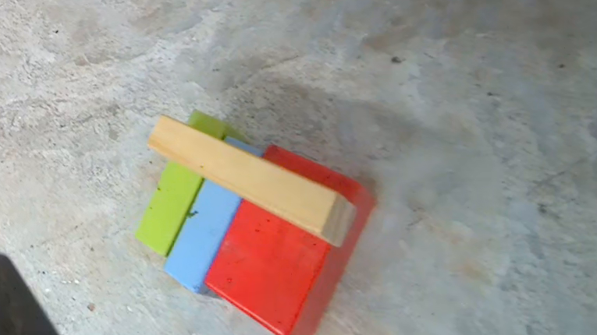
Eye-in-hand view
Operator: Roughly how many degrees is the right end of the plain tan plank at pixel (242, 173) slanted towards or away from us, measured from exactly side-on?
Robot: 19 deg towards.
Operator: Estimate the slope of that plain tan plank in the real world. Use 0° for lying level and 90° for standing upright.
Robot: 0 deg.
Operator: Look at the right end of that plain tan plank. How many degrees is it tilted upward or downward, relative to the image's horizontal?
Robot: 27 deg down.
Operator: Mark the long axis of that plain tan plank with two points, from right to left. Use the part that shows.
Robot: (350, 228) and (154, 128)
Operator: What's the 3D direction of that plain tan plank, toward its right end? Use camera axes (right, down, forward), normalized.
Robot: (0.88, 0.39, -0.26)
